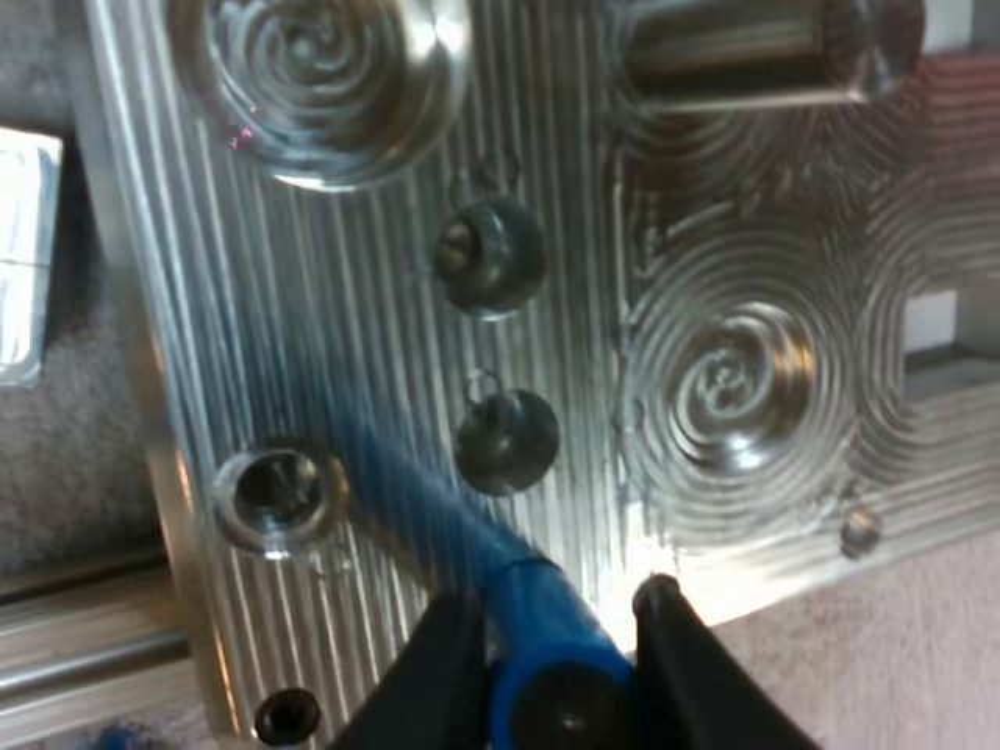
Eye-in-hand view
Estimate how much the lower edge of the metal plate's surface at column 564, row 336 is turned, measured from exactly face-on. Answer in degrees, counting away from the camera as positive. 13
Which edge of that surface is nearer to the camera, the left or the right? the left edge
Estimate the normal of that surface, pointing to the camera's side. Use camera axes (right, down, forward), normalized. [0.38, 0.24, -0.89]
